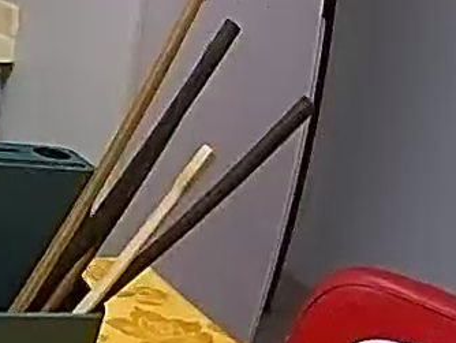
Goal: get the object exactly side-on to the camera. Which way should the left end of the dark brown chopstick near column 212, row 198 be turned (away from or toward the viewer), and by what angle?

Turn it toward the viewer by 7 degrees.

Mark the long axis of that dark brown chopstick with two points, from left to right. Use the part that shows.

column 106, row 293 and column 313, row 100

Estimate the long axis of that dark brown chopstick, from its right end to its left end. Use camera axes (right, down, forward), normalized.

[-0.76, 0.65, 0.08]

